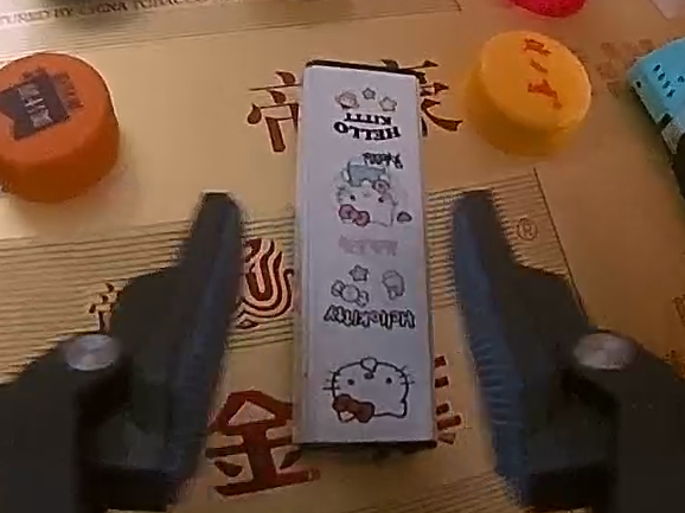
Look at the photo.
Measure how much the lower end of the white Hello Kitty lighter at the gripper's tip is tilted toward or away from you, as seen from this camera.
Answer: 18 degrees toward.
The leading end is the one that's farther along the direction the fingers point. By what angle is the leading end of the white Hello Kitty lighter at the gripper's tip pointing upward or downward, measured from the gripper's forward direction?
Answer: 40 degrees up.
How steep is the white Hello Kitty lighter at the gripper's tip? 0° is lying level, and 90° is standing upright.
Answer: 8 degrees.
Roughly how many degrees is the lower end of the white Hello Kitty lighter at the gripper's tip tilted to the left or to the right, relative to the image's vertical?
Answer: 1 degree right.
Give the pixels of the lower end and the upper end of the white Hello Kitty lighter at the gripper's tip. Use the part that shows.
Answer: (x=367, y=445) and (x=357, y=61)
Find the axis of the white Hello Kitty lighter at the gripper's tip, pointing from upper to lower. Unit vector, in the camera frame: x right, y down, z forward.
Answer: [0.01, 0.96, -0.28]
